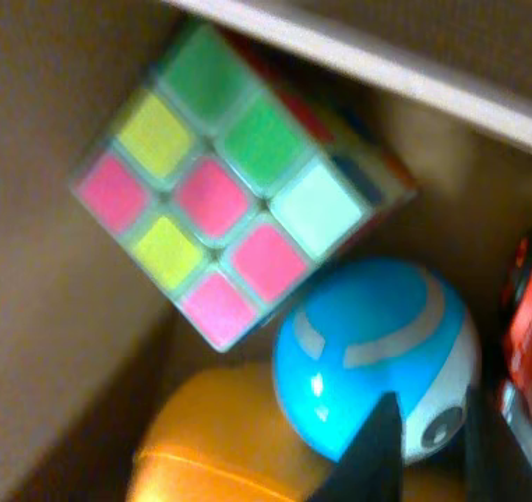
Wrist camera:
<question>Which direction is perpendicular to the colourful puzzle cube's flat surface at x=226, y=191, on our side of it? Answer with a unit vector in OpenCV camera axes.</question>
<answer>(-0.44, 0.20, -0.87)</answer>
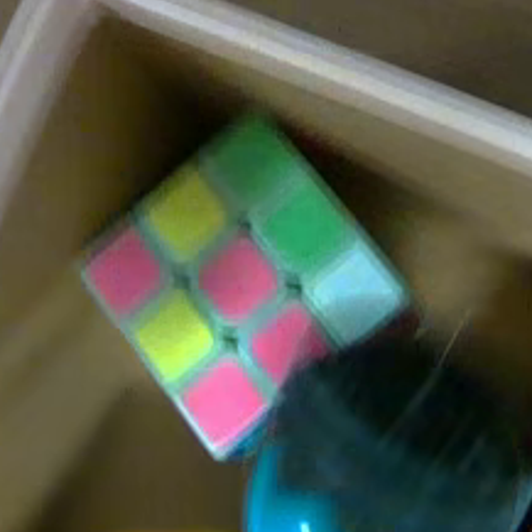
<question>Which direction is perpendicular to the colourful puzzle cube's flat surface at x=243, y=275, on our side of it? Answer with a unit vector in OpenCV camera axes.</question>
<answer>(-0.24, -0.14, -0.96)</answer>
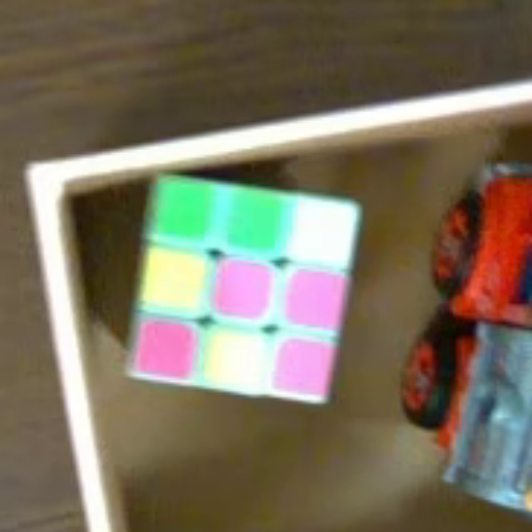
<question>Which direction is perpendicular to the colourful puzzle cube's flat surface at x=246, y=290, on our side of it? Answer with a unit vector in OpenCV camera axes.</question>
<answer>(0.15, 0.07, -0.99)</answer>
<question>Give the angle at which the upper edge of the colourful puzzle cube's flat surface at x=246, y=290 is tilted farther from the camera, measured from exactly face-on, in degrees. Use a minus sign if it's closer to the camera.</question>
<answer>-5</answer>
